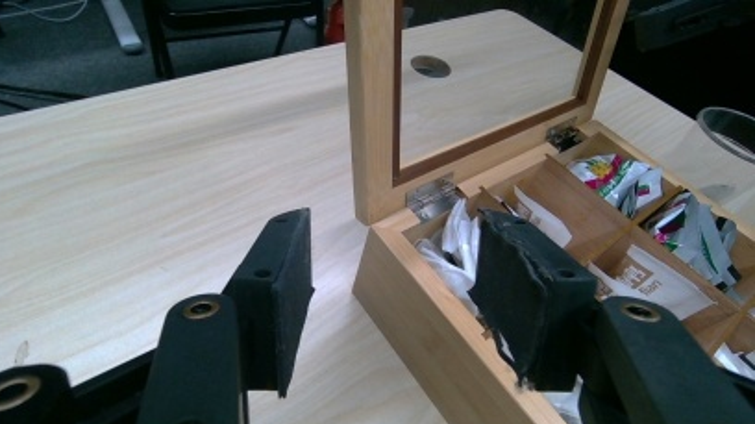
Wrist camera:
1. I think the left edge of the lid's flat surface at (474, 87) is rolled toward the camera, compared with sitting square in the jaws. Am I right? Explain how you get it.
Normal (right, down, forward): [0.62, 0.42, -0.66]
Line between the fingertips: [1.00, 0.00, 0.04]
Result: yes
